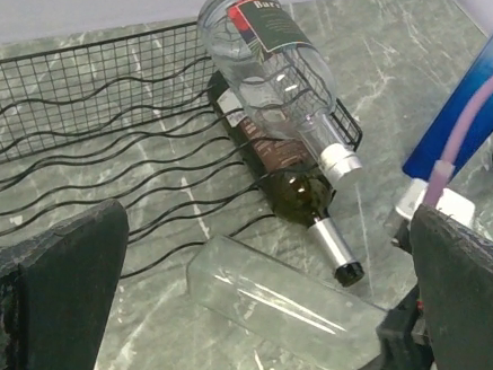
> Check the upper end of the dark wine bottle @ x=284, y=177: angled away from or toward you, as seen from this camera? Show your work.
Ends: upper x=206, y=80; lower x=363, y=276
Axis, lower to upper (right, down, forward): x=-0.58, y=-0.76, z=0.29
Result: away from me
